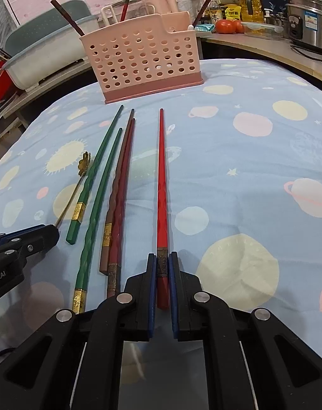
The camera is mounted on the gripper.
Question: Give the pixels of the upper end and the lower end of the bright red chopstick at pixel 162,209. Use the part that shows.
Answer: 161,108 and 163,309

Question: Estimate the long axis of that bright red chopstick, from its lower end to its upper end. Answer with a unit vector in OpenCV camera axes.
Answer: x=0.00, y=-0.79, z=0.62

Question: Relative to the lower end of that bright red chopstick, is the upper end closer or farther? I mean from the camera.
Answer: Farther

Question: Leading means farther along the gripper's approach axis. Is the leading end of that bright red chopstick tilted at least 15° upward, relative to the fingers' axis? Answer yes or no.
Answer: Yes

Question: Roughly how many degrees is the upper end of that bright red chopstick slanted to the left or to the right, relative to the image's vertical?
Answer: 0°

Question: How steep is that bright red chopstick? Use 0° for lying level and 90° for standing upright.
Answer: 2°

